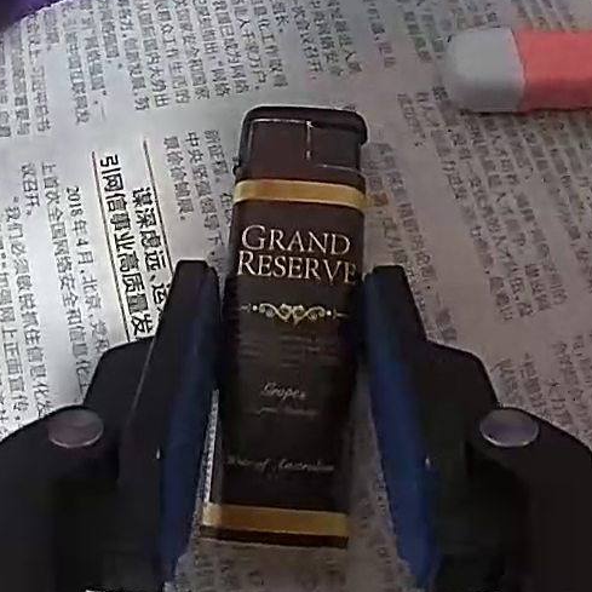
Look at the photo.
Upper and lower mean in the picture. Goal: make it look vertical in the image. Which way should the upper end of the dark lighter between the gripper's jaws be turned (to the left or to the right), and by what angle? Turn it 5° to the left
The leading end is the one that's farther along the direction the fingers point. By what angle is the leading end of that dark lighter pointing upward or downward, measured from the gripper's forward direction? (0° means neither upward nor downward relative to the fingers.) 46° upward
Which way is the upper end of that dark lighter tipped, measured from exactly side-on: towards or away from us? Away from us
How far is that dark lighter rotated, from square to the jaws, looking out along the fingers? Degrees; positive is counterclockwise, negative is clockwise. -7
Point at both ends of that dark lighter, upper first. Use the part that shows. (311,107) and (274,545)
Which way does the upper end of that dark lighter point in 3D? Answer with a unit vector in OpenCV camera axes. [0.08, -0.97, 0.23]
